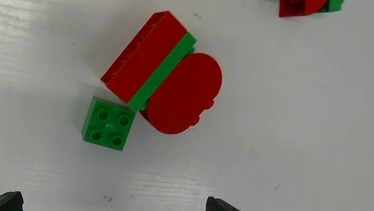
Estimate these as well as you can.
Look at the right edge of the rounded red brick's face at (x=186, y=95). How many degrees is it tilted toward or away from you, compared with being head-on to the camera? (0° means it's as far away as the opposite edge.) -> away from me by 22°
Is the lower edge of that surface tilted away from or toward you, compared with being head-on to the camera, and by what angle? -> away from me by 11°
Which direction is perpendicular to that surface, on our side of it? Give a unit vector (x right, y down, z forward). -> x=0.36, y=0.21, z=-0.91
